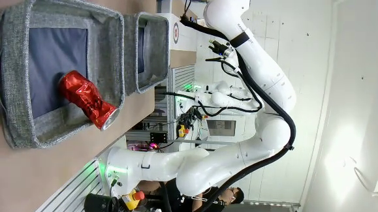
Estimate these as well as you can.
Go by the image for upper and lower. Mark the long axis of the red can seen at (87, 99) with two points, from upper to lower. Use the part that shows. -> (64, 75) and (112, 123)
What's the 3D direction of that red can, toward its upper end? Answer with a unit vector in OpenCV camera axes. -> x=-0.72, y=-0.70, z=0.00
